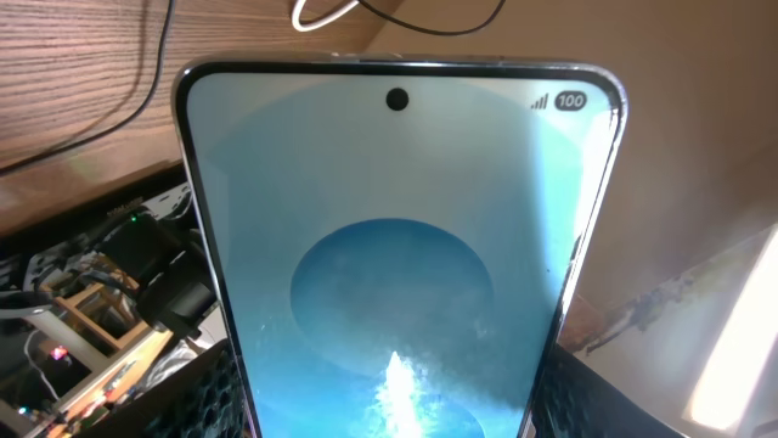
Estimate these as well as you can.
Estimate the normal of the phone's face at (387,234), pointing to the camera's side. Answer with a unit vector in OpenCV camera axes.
x=-0.02, y=0.43, z=-0.90
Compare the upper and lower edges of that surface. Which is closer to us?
The upper edge.
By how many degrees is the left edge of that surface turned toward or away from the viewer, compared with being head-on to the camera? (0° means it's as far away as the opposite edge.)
Away from the viewer by 2 degrees.
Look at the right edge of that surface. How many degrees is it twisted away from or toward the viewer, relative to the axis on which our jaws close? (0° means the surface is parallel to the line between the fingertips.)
Toward the viewer by 1 degree.
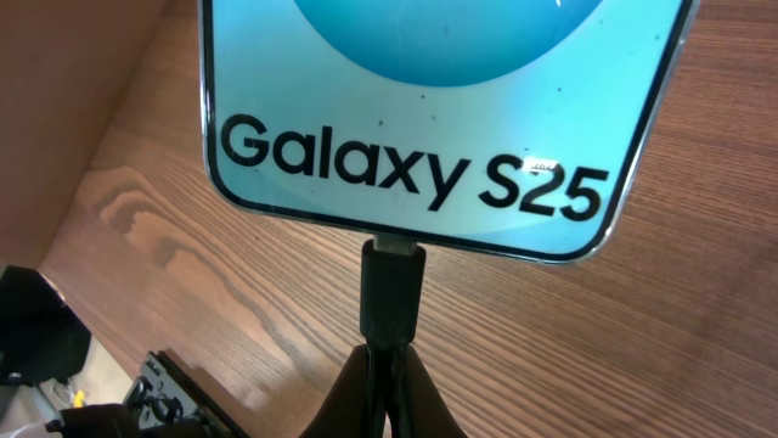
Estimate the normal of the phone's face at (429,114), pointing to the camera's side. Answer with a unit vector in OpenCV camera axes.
x=-0.17, y=0.33, z=-0.93
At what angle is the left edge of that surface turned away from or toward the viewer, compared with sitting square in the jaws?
Away from the viewer by 10 degrees.
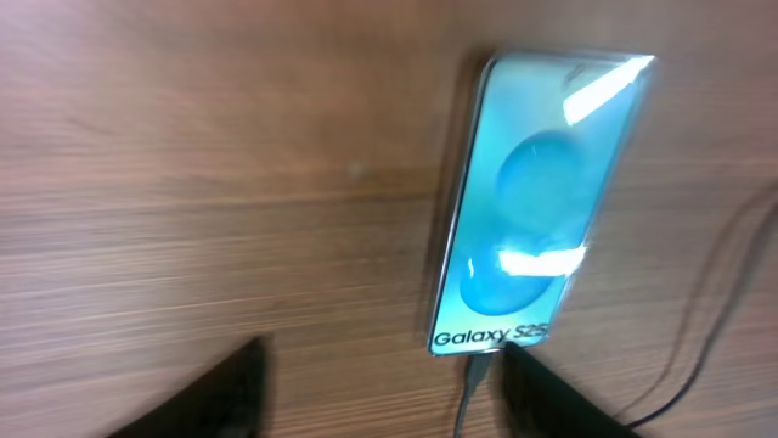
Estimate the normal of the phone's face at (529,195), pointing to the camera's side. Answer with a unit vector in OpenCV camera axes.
x=0.21, y=0.49, z=-0.85
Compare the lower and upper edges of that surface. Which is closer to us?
The upper edge.
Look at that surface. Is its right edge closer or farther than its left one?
Farther.
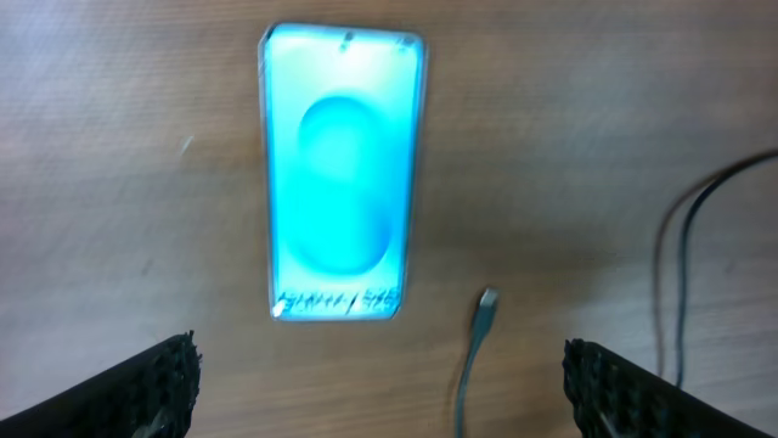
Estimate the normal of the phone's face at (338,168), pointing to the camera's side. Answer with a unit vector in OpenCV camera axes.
x=0.12, y=0.37, z=-0.92
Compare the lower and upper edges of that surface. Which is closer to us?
The upper edge.
